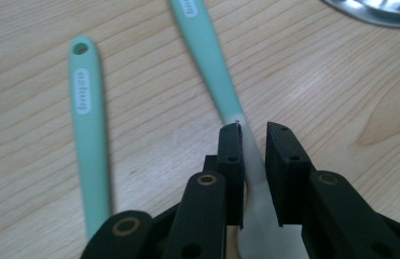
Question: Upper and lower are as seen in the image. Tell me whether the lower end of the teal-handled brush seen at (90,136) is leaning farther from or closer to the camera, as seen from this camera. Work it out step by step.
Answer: Ends: lower (101,236); upper (80,35)
Axis, upper to lower (right, down, forward): x=0.20, y=0.95, z=-0.24
Result: closer

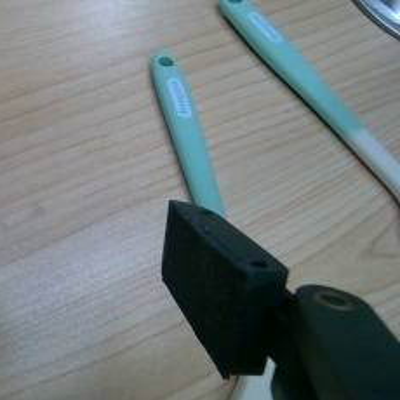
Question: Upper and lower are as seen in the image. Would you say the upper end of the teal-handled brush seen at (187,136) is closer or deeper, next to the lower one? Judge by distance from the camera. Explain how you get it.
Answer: Ends: upper (160,52); lower (213,219)
Axis, lower to upper (right, down, forward): x=-0.25, y=-0.90, z=0.37
Result: deeper

